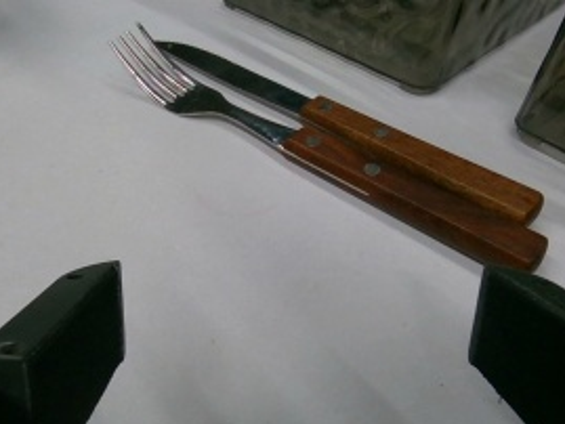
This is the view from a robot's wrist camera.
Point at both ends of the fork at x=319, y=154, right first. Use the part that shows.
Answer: x=540, y=259 and x=105, y=55
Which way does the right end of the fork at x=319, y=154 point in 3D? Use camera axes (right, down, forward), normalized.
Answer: [0.76, 0.44, -0.48]
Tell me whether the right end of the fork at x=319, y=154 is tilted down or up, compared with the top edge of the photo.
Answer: Down.
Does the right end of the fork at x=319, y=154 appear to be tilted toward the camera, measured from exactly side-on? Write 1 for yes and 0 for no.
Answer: 1
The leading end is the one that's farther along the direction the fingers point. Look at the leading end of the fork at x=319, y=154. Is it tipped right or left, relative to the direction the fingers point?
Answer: Left.
